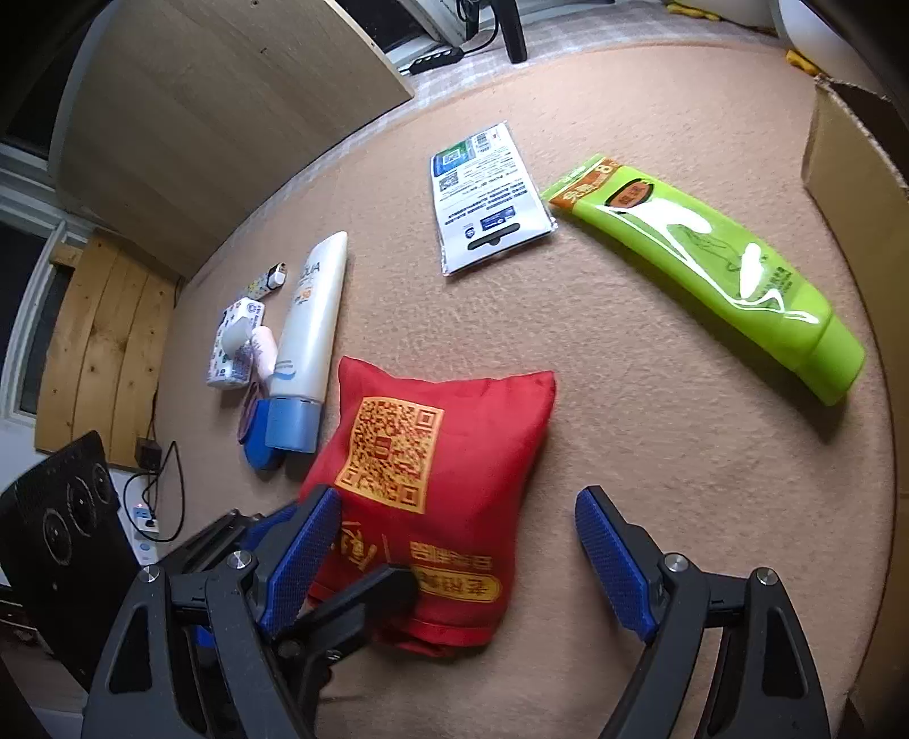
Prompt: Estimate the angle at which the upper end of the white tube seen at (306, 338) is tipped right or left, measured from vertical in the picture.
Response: Right by 12°.

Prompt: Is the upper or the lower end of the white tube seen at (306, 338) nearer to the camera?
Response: Lower.

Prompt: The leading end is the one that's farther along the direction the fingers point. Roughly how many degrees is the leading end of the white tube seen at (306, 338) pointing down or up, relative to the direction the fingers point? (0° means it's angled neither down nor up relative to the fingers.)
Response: Up by 60°.

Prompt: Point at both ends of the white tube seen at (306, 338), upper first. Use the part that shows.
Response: (336, 229) and (287, 449)

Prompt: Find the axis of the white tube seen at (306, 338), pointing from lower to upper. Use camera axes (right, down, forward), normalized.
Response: (0.06, -0.94, 0.33)

